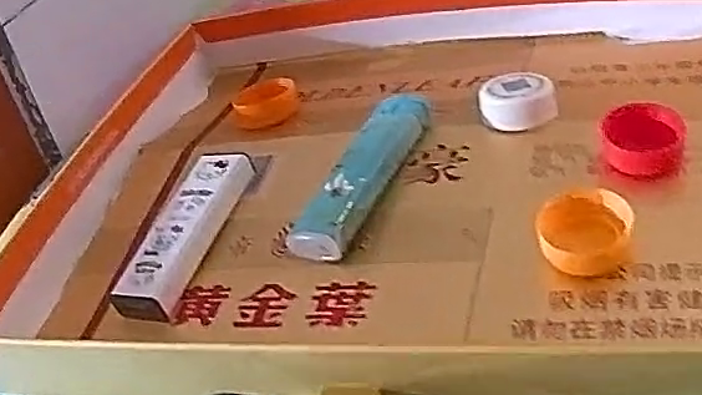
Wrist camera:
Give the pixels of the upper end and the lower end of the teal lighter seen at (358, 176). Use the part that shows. (415, 91) and (303, 262)
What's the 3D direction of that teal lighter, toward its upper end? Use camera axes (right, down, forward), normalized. x=0.43, y=-0.67, z=0.61
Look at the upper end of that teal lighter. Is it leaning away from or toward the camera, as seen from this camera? away
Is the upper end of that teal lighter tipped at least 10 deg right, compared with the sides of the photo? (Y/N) Y
